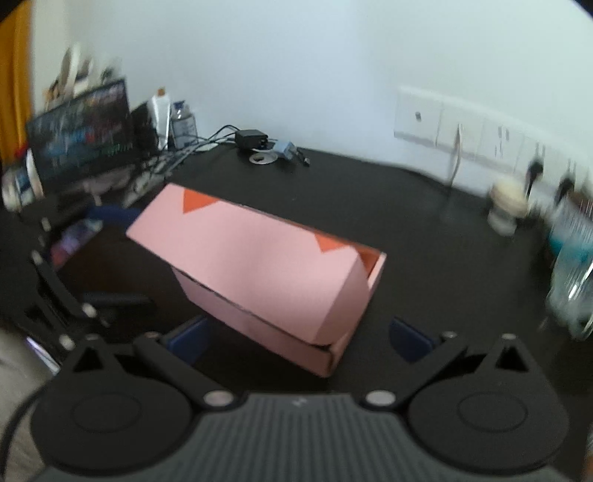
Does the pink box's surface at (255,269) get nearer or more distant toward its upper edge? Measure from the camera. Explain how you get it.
Normal (right, down, forward): x=-0.22, y=-0.49, z=-0.84
Result: more distant
